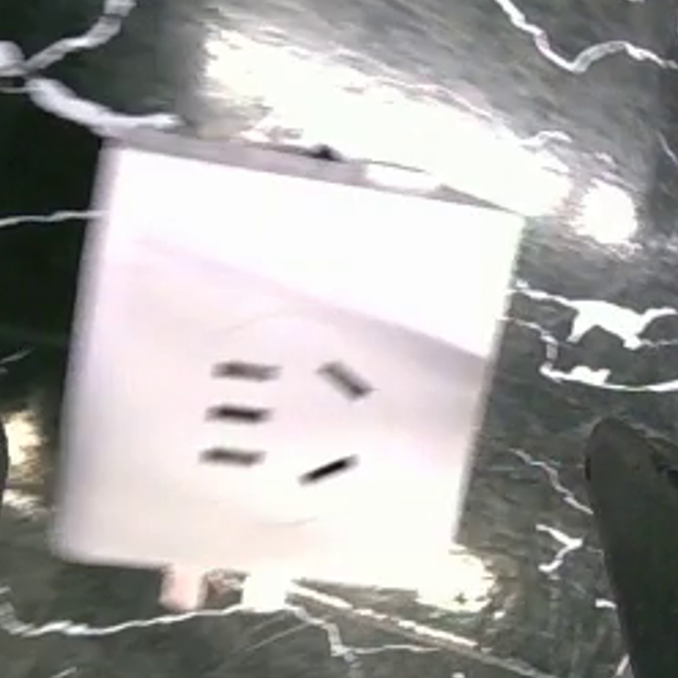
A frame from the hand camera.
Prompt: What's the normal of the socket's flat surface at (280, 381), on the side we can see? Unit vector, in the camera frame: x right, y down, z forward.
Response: x=0.18, y=0.23, z=-0.96

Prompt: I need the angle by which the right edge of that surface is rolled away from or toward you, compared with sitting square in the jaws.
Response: 9 degrees away from me

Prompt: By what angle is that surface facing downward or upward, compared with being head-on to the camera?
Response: 16 degrees downward

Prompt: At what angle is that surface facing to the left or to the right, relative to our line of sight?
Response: 7 degrees to the right

